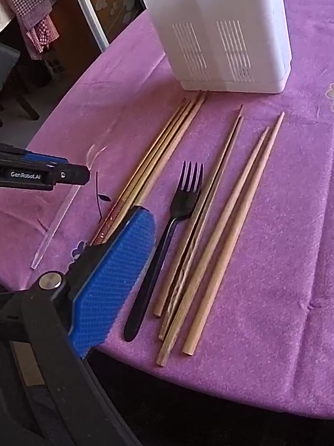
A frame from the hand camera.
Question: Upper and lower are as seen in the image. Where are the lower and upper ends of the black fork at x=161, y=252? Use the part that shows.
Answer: x=126, y=341 and x=200, y=164

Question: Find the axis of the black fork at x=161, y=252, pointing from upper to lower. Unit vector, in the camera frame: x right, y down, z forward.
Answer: [-0.40, 0.87, -0.30]

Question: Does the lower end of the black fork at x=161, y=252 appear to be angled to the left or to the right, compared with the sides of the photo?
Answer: To the left

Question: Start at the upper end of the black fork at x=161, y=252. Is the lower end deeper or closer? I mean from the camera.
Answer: Closer

